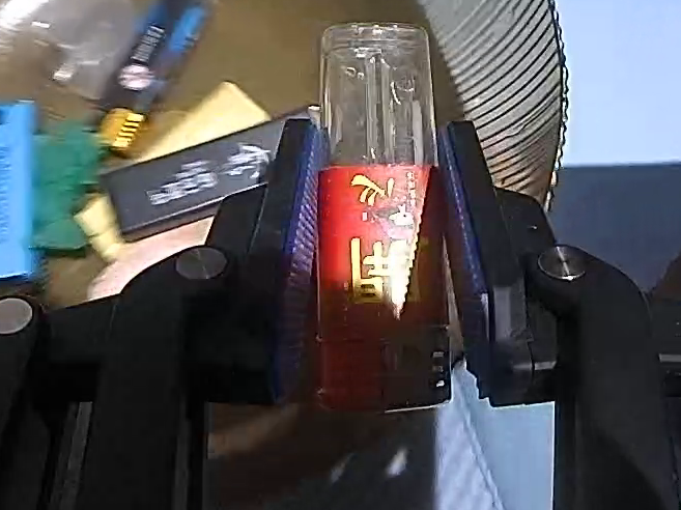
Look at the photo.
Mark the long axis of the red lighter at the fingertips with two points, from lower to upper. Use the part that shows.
<385, 410> and <374, 24>
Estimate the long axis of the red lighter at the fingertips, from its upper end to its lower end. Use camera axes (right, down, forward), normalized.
x=0.01, y=1.00, z=-0.04
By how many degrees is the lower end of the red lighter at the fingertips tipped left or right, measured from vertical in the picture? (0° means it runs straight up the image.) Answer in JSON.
{"direction": "right", "degrees": 2}
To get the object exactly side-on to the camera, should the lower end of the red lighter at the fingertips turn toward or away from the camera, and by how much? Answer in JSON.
{"turn": "away", "degrees": 6}
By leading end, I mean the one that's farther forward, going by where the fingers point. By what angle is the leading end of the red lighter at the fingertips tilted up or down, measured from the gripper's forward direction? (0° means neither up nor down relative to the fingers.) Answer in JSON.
{"direction": "up", "degrees": 48}
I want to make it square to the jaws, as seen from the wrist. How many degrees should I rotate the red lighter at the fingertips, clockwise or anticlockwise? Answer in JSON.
{"turn": "clockwise", "degrees": 2}
